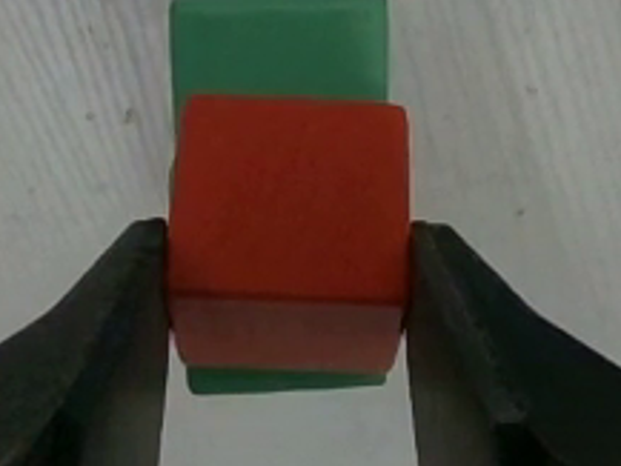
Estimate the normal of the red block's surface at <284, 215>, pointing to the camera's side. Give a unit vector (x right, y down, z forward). [0.02, -0.28, -0.96]
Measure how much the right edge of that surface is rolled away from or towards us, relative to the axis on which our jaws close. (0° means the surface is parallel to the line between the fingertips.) 1 deg away
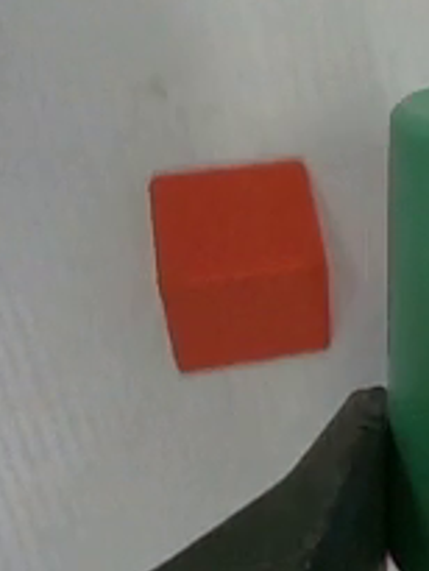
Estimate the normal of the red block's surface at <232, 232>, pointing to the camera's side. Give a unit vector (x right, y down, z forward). [-0.12, -0.50, -0.86]
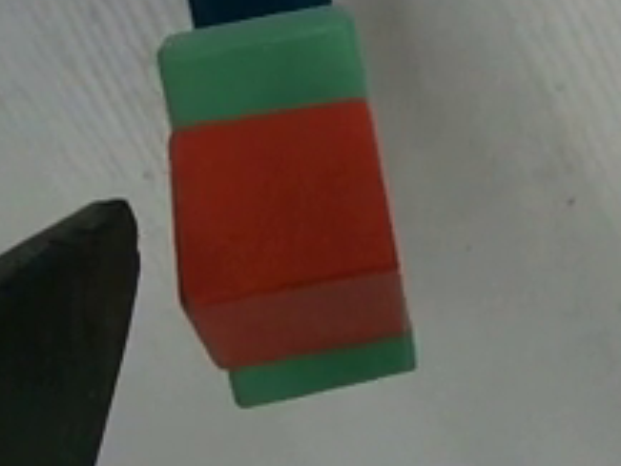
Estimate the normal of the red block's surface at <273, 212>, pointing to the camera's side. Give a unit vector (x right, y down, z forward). [-0.08, -0.15, -0.99]
